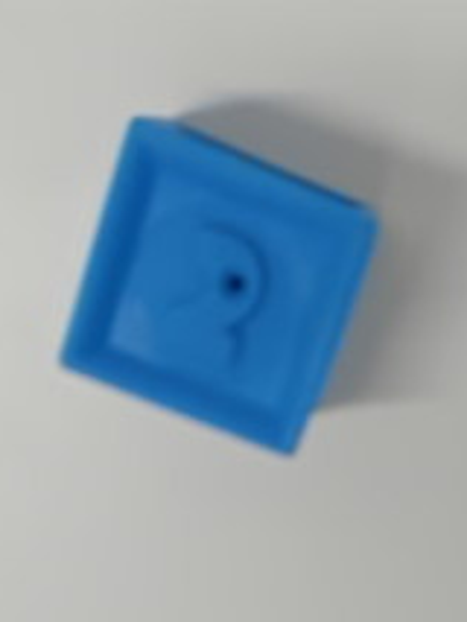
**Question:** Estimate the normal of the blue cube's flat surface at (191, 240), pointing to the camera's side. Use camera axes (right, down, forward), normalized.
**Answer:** (-0.08, 0.12, -0.99)

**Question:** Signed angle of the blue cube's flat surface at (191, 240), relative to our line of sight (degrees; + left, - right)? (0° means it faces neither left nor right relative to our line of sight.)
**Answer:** 6

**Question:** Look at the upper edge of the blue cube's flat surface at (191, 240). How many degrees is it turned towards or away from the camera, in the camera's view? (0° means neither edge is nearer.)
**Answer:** 4 degrees towards.

